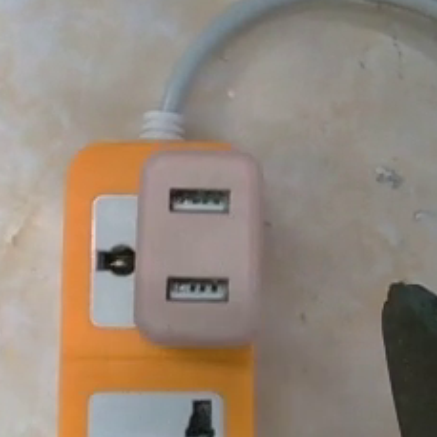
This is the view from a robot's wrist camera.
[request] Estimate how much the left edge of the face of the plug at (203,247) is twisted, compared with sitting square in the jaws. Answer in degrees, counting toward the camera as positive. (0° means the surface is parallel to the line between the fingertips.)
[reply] 2
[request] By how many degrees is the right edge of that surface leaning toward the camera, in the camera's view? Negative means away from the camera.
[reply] -2
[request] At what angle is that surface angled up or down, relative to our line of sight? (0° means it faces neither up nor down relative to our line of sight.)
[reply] 7 degrees up.
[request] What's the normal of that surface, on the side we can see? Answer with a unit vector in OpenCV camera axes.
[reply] (0.05, -0.15, -0.99)
